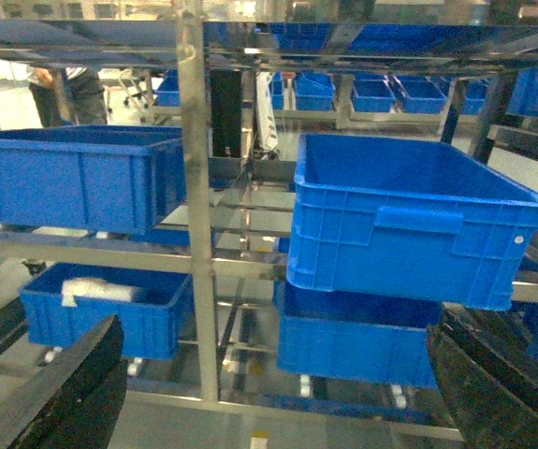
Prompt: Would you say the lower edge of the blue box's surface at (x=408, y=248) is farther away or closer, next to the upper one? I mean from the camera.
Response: Farther away.

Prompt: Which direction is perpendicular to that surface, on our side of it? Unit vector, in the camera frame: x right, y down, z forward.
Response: [-0.08, 0.43, -0.90]

